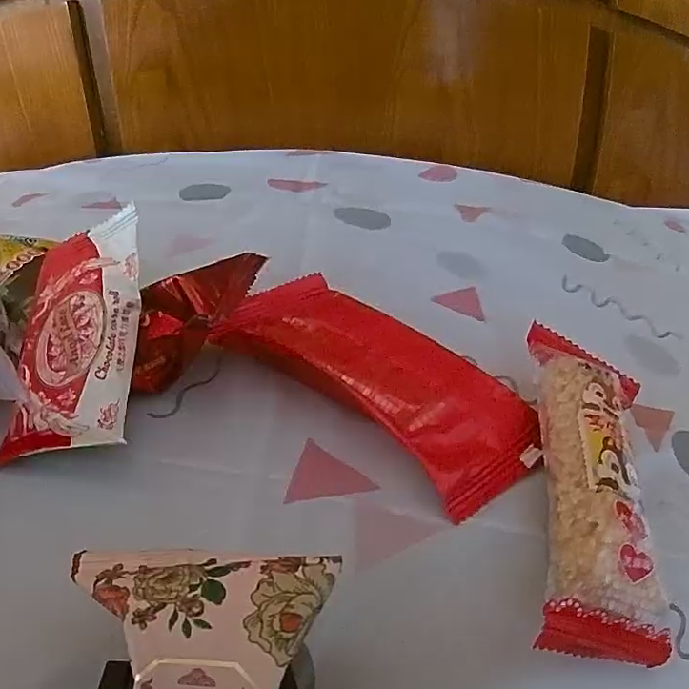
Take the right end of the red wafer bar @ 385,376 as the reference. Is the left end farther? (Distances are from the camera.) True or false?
true
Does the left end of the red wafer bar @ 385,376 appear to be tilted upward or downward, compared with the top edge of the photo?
up
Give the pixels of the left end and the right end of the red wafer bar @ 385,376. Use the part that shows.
235,288 and 527,476
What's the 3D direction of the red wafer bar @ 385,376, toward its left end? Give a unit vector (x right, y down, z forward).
x=-0.76, y=-0.45, z=0.46
